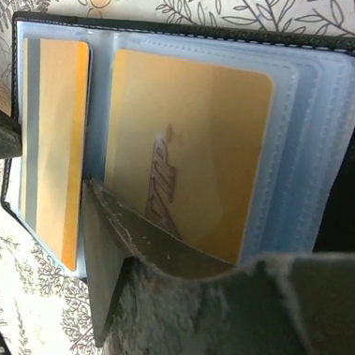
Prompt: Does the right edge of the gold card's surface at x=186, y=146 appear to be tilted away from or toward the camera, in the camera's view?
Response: toward the camera

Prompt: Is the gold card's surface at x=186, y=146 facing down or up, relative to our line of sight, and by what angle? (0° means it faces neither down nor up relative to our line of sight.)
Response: down by 7 deg

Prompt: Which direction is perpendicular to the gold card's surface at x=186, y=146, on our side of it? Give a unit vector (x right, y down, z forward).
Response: [-0.62, 0.15, -0.77]

